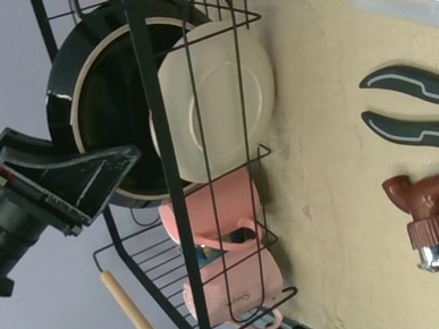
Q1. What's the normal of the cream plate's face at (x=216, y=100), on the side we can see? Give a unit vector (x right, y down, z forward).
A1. [0.58, 0.24, -0.78]

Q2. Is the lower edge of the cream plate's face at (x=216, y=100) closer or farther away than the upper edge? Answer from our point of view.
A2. farther away

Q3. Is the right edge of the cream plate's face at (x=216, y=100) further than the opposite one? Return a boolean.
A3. true

